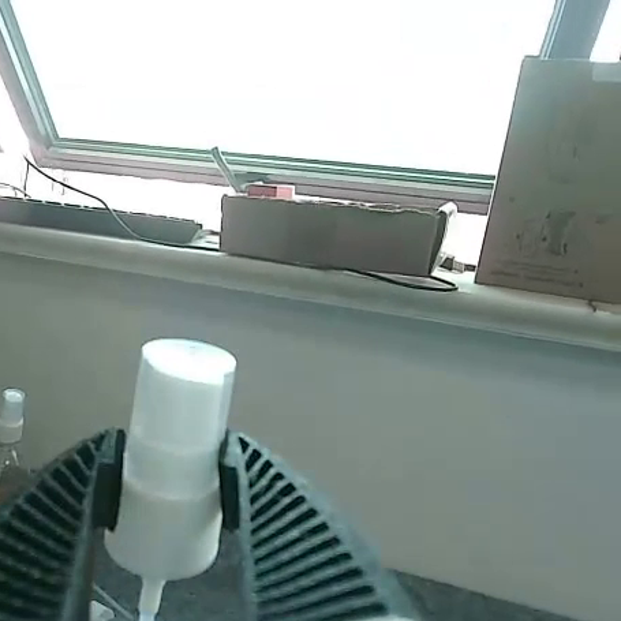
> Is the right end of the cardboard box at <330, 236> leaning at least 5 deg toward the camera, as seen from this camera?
yes
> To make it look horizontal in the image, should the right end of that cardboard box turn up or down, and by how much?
turn it up by 6 deg
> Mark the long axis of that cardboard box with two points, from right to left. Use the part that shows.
<449, 247> and <220, 225>
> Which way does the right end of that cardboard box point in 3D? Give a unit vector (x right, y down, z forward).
x=0.96, y=0.15, z=-0.25
